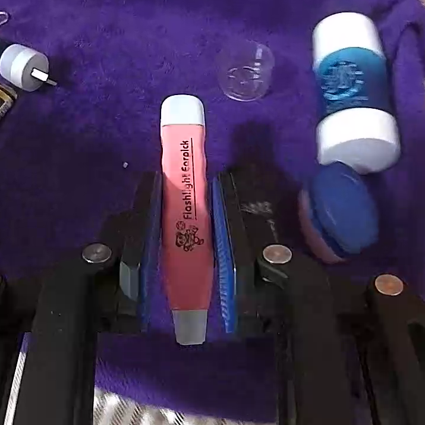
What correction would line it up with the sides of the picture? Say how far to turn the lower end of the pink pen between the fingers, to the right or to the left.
Turn it 2 degrees to the left.

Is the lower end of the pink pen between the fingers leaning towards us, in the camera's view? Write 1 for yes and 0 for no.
1

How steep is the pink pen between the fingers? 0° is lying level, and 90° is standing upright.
5 degrees.

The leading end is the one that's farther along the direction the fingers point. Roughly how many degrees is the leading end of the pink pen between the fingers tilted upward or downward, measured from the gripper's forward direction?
44 degrees upward.

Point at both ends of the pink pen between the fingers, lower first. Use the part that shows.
(190, 345) and (179, 94)

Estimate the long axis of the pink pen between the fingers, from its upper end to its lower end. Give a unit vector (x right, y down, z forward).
(0.07, 0.98, -0.19)

